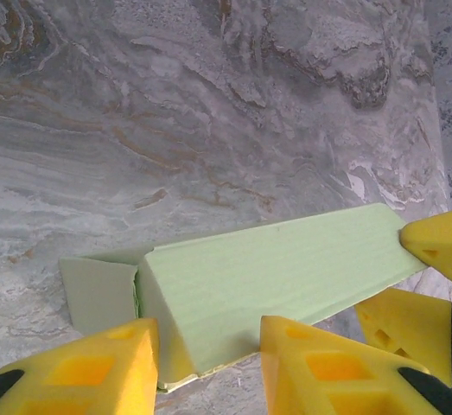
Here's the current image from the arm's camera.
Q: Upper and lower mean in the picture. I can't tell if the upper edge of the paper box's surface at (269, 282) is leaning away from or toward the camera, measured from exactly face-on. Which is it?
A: away
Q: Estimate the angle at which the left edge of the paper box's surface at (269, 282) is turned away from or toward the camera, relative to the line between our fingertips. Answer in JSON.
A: {"direction": "toward", "degrees": 21}
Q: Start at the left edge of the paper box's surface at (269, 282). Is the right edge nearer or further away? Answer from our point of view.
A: further away
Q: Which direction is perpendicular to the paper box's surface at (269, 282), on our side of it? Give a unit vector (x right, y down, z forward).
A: [0.40, -0.66, -0.64]
